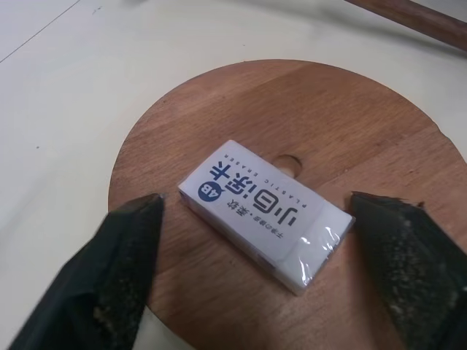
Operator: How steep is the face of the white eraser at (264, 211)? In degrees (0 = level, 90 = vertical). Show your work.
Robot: Normal (right, down, forward): x=-0.04, y=-0.53, z=-0.85
Up: x=-0.05, y=-0.53, z=-0.84
Result: 1°
